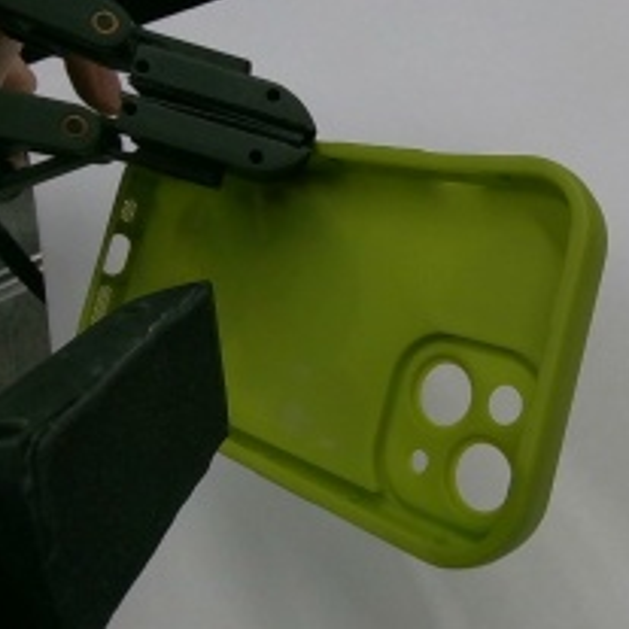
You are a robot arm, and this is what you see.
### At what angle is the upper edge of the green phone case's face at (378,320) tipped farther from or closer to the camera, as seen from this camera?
8° farther

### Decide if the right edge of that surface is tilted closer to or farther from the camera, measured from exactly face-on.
closer

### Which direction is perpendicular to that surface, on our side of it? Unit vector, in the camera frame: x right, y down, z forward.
[-0.69, -0.11, -0.71]

